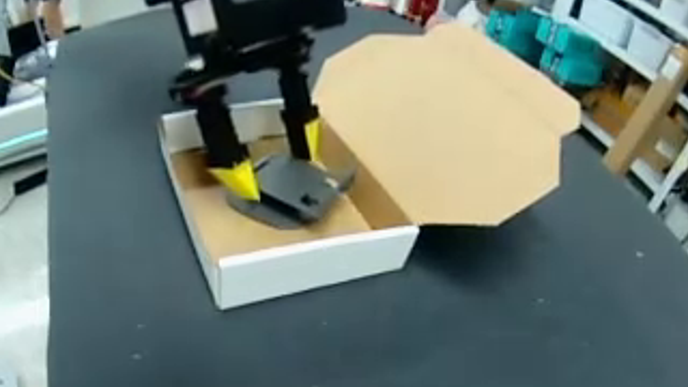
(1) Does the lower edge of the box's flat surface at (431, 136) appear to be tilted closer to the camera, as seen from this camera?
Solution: yep
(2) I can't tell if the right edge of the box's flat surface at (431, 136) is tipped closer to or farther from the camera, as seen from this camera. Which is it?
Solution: closer
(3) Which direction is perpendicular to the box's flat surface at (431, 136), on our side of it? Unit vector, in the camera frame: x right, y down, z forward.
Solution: x=-0.30, y=-0.58, z=-0.75
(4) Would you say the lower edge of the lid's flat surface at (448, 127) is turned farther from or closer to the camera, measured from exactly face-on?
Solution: closer
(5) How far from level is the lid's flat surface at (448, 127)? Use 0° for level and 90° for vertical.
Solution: 32°
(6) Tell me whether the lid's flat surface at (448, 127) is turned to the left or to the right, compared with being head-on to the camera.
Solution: left
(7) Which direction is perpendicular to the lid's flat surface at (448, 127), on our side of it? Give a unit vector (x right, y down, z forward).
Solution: x=-0.30, y=-0.58, z=-0.76
